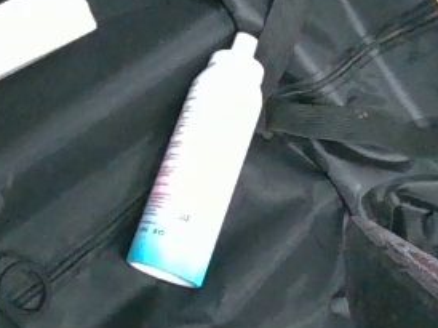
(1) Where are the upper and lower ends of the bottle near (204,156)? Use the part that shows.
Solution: (248,34) and (161,279)
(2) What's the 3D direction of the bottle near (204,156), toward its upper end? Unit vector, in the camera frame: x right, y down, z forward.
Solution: (0.30, -0.88, 0.37)
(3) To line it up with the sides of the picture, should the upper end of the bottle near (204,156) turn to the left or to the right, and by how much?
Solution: Turn it left by 20 degrees.
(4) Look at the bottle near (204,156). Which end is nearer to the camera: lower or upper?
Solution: Lower.
